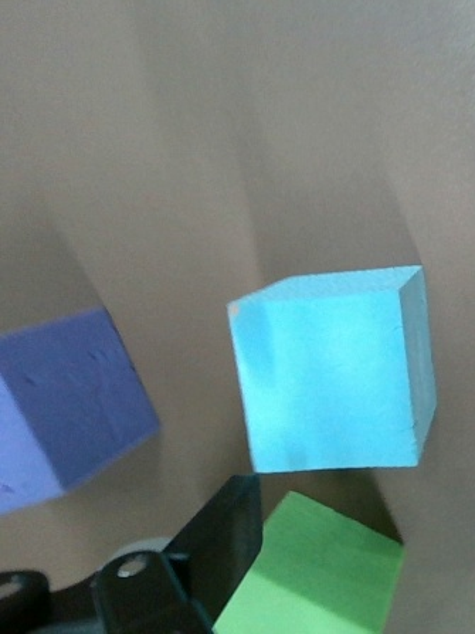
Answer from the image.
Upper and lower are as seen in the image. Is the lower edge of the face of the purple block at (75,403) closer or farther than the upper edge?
Closer
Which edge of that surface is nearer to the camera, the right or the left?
Left
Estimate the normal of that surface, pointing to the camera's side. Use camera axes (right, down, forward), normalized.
[0.80, -0.32, -0.50]
